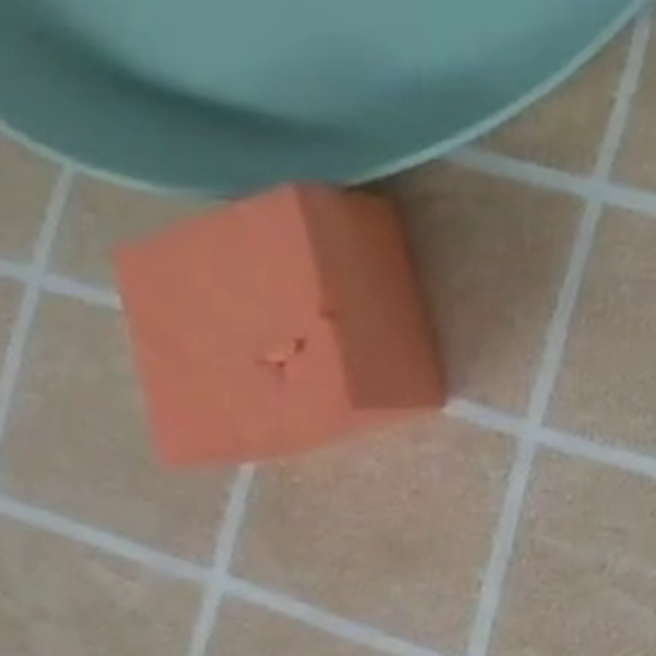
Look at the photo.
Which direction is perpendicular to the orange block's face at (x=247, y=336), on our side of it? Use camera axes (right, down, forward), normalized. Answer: [-0.44, 0.02, -0.90]
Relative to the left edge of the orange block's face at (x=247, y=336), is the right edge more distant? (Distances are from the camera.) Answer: no
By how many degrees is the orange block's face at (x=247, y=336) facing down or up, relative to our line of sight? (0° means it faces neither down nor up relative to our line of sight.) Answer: 2 deg down
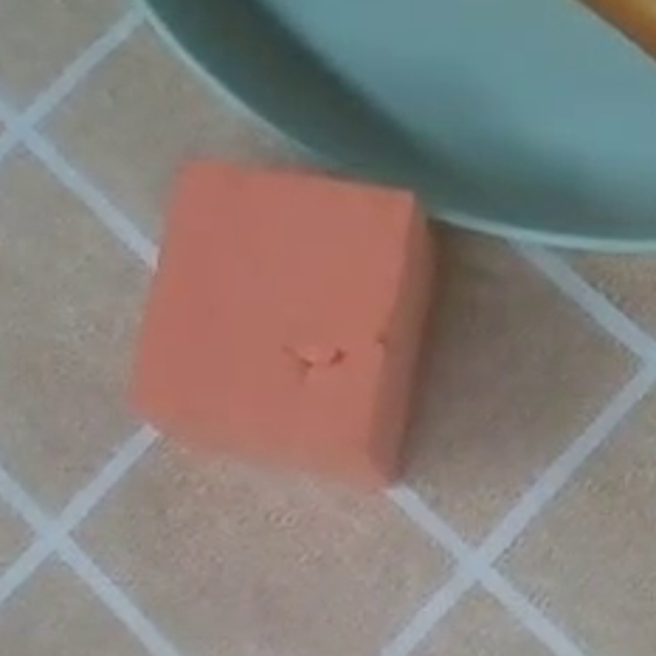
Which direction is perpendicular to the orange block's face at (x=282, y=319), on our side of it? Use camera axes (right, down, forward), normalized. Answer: [-0.14, -0.20, -0.97]
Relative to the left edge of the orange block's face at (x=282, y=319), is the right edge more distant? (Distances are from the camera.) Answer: no
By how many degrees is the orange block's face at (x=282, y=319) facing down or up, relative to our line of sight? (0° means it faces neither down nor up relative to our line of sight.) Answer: 12 deg up
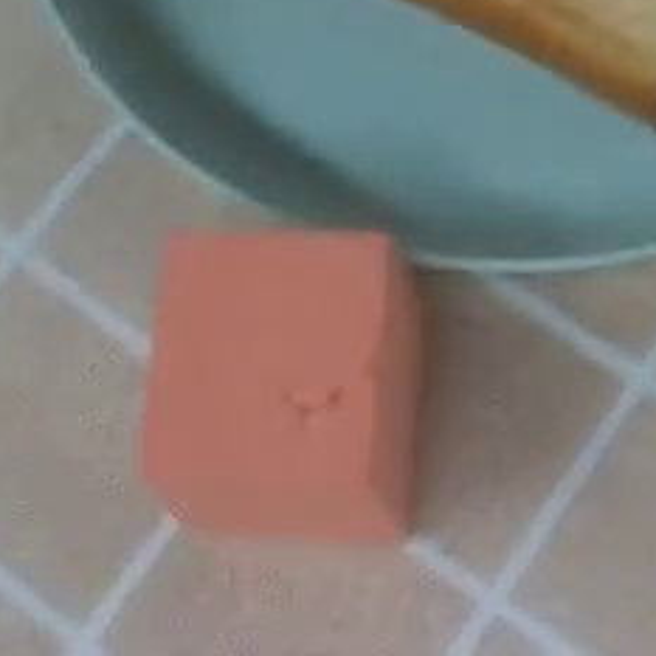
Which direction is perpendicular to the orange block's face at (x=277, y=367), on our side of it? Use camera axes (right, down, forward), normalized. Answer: [-0.19, -0.28, -0.94]
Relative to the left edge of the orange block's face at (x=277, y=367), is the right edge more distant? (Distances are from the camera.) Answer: no
